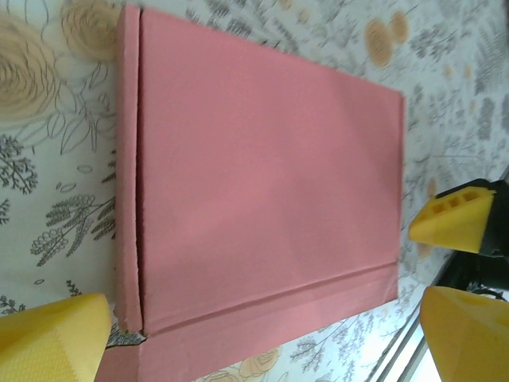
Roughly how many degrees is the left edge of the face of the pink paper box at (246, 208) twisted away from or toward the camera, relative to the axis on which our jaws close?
38° toward

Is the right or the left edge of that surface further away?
Right

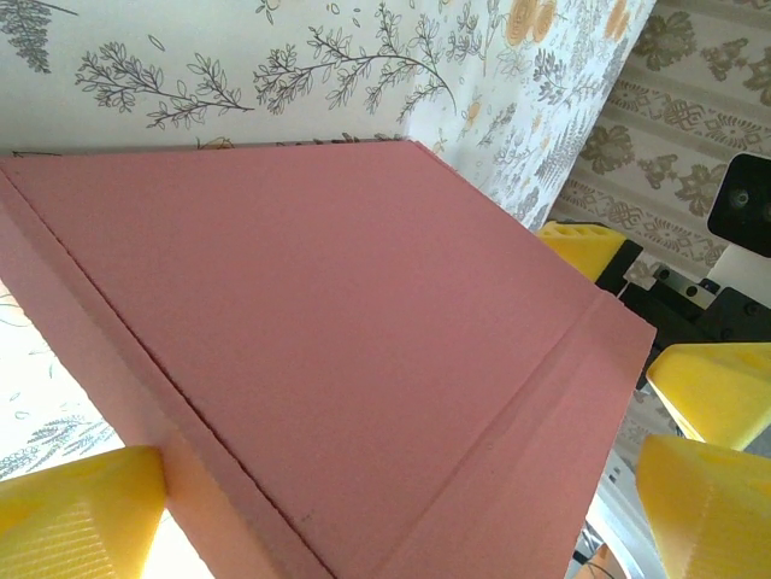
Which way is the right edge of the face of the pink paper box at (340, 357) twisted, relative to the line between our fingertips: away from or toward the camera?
Away

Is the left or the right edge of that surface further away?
Right

